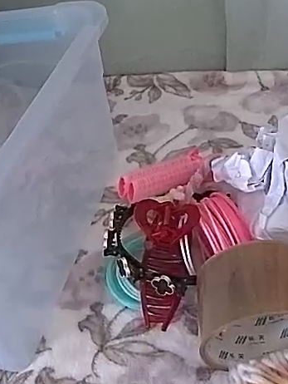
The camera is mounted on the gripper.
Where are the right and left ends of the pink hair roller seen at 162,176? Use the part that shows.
206,158 and 118,194
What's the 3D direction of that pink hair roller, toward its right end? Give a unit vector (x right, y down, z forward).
[0.78, -0.32, 0.55]
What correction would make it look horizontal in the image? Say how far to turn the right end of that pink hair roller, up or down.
Turn it down by 22 degrees.
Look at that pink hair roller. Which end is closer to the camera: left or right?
Left.
